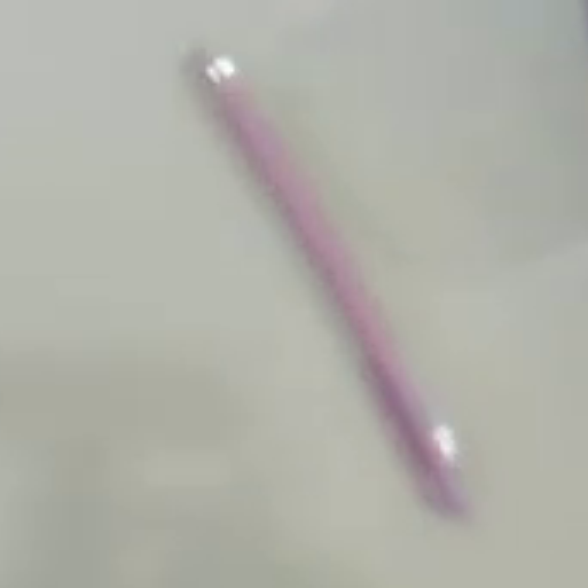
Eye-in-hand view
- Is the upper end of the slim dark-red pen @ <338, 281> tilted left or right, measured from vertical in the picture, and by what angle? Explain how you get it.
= Ends: upper <200, 55>; lower <458, 517>
Result: left by 29 deg
